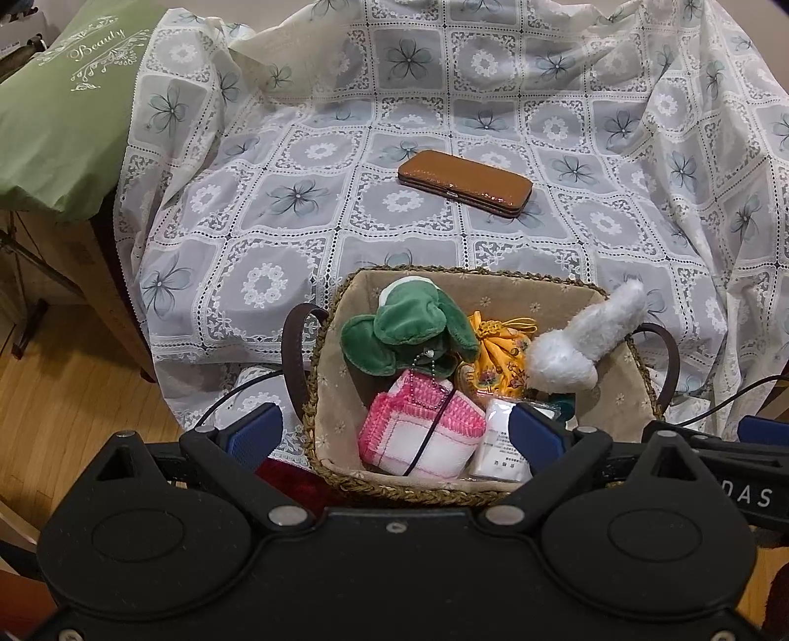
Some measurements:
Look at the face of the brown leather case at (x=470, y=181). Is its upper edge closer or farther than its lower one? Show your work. Normal (right, down, forward): (-0.04, -0.59, -0.80)
Result: farther
